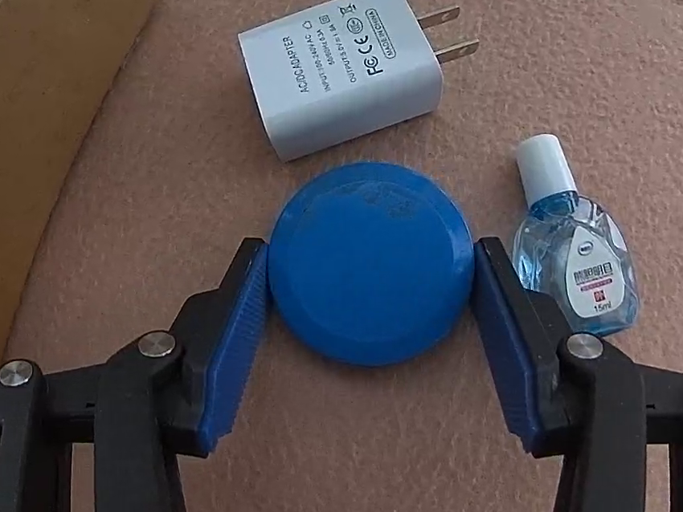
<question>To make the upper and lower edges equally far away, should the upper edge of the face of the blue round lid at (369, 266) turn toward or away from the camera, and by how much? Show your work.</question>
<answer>Normal (right, down, forward): x=-0.09, y=-0.12, z=-0.99
Result: Turn it toward the camera by 6°.</answer>
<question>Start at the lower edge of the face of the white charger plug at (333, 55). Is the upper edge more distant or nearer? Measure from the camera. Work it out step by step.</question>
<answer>Normal (right, down, forward): x=-0.09, y=-0.14, z=-0.99
Result: More distant.</answer>
